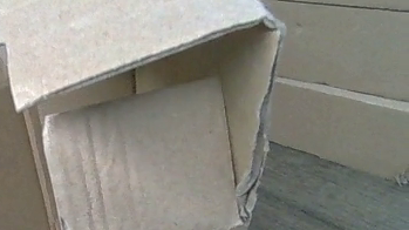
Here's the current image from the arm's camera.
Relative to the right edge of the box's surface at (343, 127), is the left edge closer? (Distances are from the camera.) no
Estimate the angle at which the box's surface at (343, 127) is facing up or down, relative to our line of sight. down by 33 degrees
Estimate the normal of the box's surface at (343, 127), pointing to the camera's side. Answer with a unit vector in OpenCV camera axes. x=-0.56, y=0.49, z=-0.67
